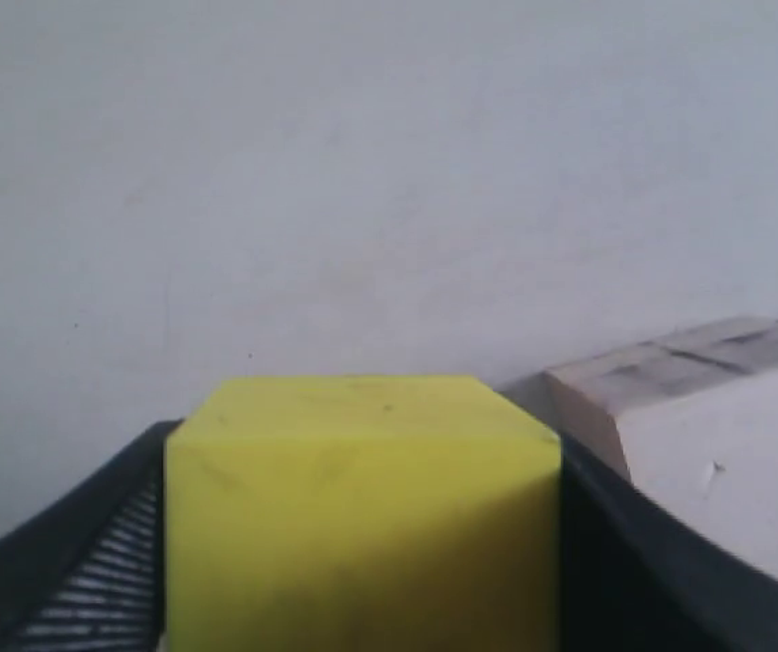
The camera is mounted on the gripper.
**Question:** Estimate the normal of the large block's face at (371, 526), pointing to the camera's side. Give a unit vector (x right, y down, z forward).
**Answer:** x=0.10, y=0.02, z=-0.99

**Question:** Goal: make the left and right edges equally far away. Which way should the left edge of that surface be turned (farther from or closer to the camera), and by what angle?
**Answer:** Turn it farther from the camera by 5 degrees

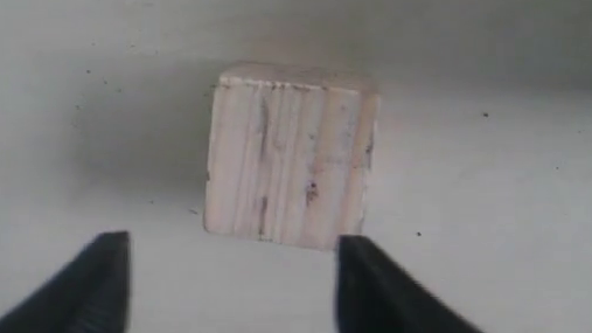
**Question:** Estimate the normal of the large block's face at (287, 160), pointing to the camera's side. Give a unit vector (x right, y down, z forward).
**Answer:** x=-0.04, y=0.24, z=-0.97

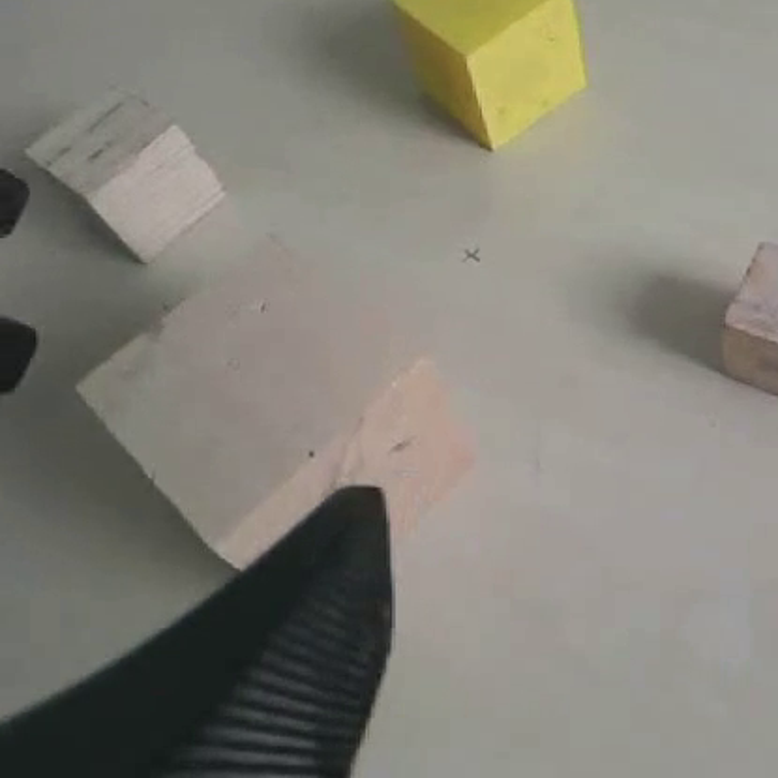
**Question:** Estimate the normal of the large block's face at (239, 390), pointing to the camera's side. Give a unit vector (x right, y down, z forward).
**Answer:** x=-0.31, y=-0.42, z=-0.85

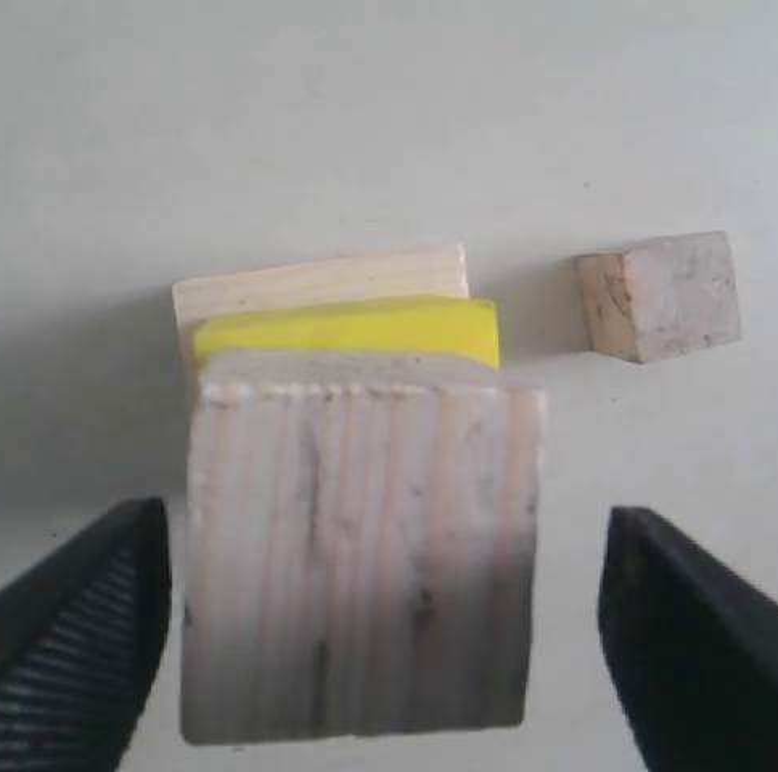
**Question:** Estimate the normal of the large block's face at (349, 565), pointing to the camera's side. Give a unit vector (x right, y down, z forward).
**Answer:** x=0.15, y=0.12, z=-0.98

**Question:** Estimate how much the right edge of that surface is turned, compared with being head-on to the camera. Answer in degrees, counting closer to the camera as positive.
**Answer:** -6

